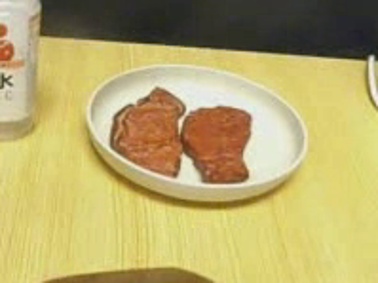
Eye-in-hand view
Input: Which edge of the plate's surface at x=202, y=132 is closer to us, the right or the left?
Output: left
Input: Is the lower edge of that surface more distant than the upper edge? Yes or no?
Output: no
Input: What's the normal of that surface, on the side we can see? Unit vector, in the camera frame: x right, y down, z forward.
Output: [0.16, -0.77, -0.61]
